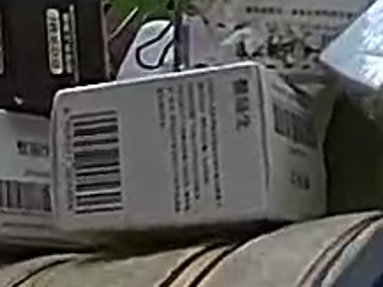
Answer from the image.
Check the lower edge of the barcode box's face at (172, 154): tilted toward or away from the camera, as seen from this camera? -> Toward.
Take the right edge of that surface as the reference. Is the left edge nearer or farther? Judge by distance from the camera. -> Farther.
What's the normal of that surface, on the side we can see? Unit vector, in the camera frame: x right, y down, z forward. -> [-0.45, -0.15, -0.88]
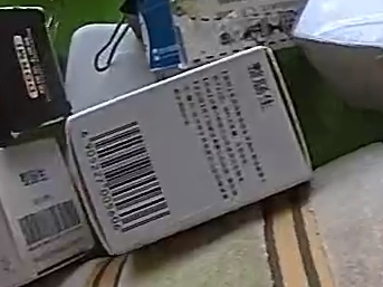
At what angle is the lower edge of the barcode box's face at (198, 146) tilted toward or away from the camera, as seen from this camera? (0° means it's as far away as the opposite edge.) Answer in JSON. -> {"direction": "none", "degrees": 0}
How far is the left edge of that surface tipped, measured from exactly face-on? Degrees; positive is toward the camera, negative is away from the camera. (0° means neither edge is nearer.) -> -5
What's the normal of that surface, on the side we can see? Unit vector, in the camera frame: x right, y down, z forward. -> [-0.09, -0.01, -1.00]
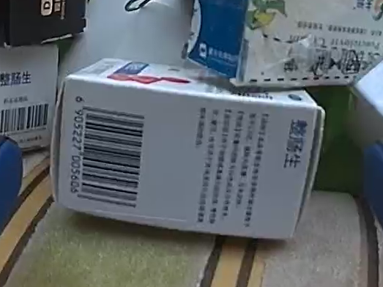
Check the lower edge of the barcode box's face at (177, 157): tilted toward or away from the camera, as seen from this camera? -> Away.
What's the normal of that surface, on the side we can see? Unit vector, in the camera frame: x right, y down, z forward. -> [-0.04, 0.31, -0.95]
